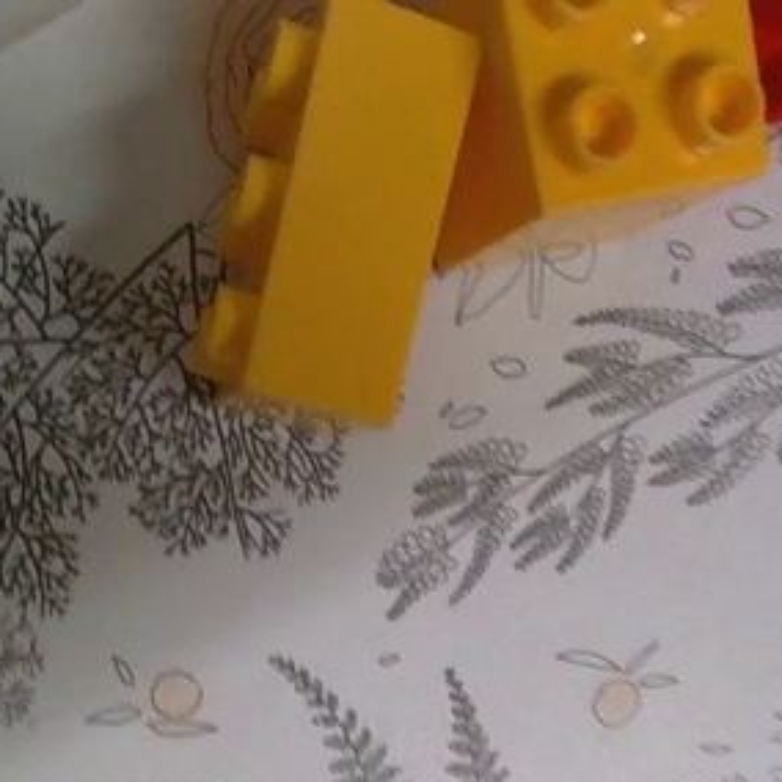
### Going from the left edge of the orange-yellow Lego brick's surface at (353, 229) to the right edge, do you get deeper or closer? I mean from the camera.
deeper

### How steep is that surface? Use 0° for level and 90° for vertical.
1 degree

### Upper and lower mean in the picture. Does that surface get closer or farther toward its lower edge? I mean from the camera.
closer

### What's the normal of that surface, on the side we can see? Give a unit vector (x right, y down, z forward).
(0.25, -0.08, -0.96)

